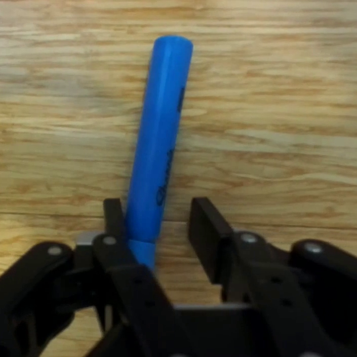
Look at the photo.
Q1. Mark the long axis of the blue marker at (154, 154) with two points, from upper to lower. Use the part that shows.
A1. (172, 35) and (136, 266)

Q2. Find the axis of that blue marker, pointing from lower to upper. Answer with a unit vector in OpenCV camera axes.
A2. x=0.14, y=-0.98, z=0.11

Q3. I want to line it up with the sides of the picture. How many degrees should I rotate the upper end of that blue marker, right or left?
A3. turn it left by 9 degrees

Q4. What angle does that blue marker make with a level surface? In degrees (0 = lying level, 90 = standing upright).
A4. 1 degree

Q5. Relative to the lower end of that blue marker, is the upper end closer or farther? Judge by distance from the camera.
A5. farther

